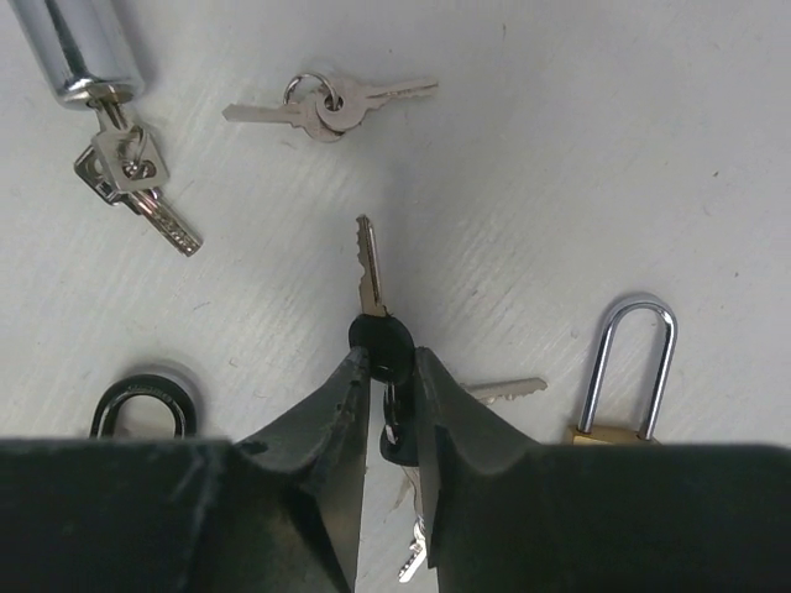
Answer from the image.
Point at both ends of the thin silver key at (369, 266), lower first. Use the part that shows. (374, 317) and (364, 215)
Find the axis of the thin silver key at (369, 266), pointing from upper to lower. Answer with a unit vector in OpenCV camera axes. x=0.08, y=0.97, z=0.24
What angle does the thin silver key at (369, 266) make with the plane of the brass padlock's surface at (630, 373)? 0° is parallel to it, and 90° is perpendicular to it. 0°
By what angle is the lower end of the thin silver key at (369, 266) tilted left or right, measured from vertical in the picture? Right by 6°
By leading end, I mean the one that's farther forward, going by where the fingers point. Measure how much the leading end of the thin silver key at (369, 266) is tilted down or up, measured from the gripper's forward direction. Up by 54°
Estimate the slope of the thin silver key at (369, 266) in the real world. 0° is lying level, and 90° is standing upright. 1°
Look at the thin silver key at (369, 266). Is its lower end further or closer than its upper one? Further
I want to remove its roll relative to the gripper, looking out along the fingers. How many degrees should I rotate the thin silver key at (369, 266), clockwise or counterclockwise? Turn it clockwise by 6°
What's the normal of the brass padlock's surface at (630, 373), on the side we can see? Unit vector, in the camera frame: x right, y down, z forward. x=0.02, y=0.25, z=-0.97
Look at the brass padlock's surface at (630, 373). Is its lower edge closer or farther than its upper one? Farther
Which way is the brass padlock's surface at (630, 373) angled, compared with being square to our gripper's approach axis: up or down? Up
